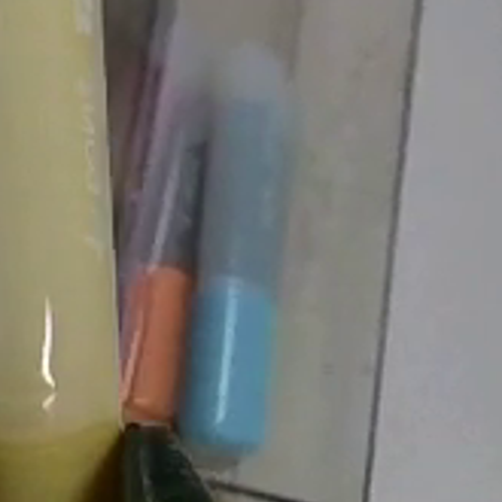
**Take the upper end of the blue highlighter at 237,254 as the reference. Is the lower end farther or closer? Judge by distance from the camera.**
Closer

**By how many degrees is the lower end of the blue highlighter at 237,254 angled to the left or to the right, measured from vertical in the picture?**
4 degrees to the left

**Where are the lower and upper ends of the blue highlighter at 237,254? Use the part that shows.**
221,461 and 253,44

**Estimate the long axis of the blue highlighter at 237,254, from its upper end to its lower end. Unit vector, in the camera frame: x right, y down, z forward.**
[-0.06, 0.84, -0.54]

